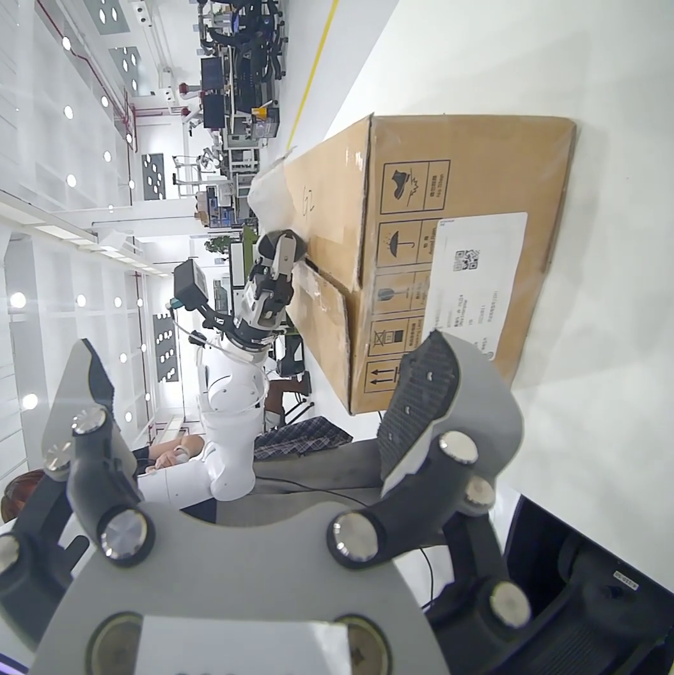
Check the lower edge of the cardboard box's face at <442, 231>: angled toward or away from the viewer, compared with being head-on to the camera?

away

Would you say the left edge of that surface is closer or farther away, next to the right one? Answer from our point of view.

closer

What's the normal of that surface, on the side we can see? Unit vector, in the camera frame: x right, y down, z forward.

x=0.28, y=0.50, z=-0.82

